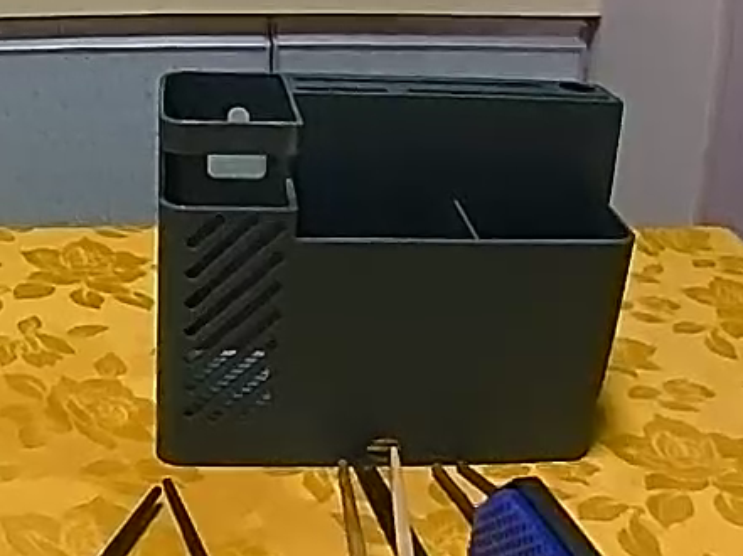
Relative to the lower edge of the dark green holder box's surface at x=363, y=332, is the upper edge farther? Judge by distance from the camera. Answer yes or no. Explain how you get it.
Normal (right, down, forward): (0.14, 0.45, -0.88)
Result: No
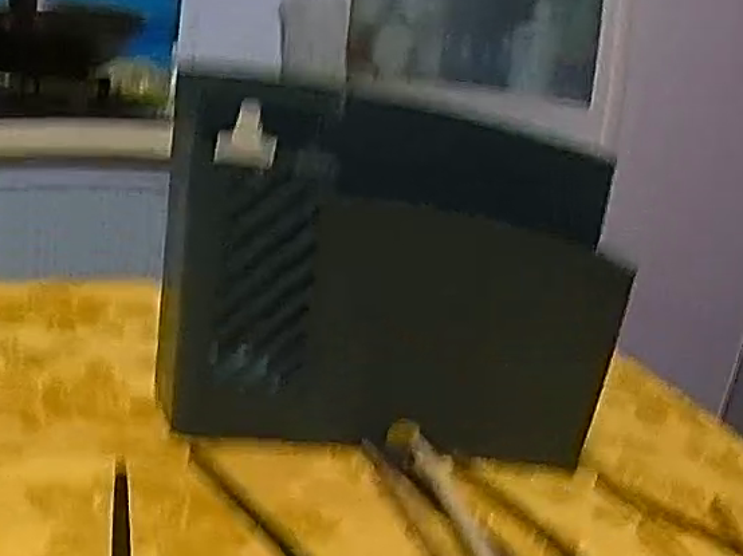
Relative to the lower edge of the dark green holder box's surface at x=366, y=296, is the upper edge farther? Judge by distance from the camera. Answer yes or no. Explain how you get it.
Normal (right, down, forward): (0.31, 0.26, -0.92)
Result: No
